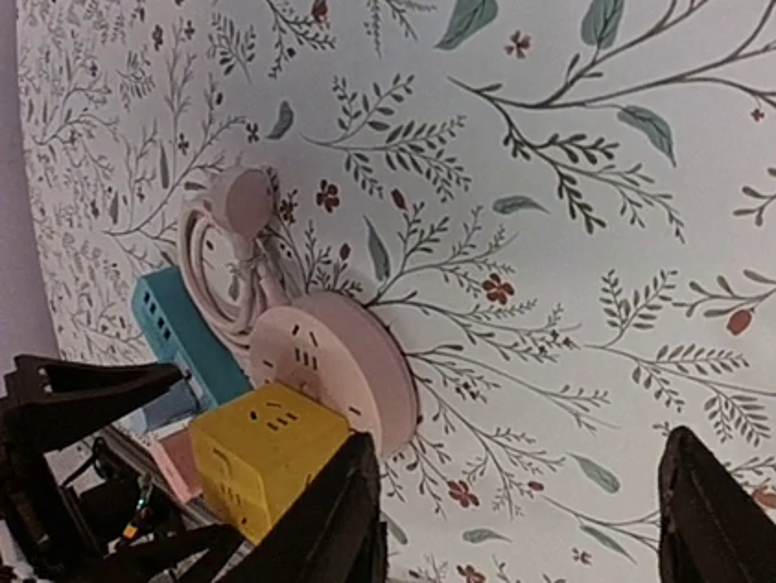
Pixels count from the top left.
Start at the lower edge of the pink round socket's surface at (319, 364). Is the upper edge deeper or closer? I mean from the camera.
Closer

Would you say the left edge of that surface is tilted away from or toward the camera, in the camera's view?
Away

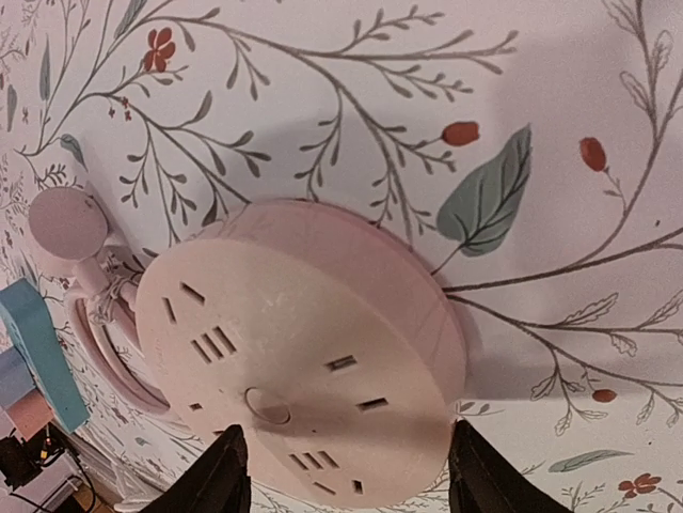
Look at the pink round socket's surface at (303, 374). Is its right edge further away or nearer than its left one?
Nearer

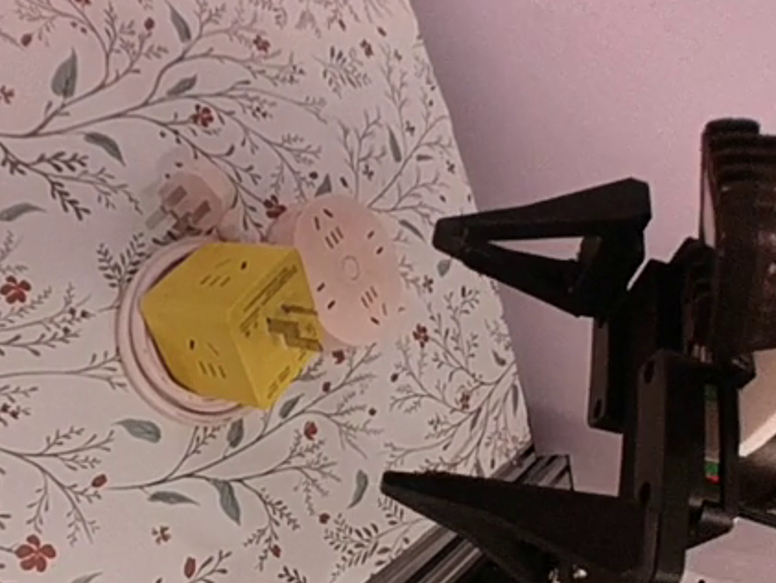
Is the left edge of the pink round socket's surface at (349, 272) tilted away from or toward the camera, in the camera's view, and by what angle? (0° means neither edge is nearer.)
Toward by 48°

